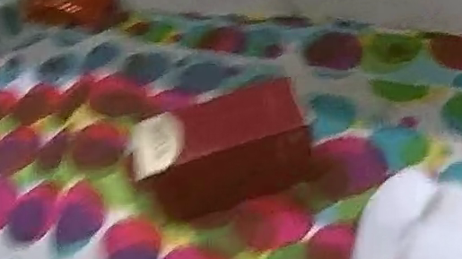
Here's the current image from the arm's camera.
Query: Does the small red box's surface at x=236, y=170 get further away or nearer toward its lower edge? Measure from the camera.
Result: further away
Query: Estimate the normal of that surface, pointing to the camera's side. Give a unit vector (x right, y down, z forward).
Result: (0.19, 0.60, -0.78)
